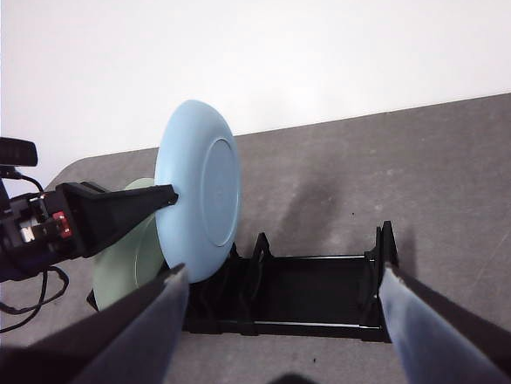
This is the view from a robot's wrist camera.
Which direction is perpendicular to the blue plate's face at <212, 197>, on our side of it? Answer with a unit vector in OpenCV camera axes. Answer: x=0.93, y=0.02, z=-0.36
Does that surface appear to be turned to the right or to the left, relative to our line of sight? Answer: Right.
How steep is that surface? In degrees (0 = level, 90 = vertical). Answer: 83°.
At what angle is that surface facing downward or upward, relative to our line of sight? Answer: Down by 4°.
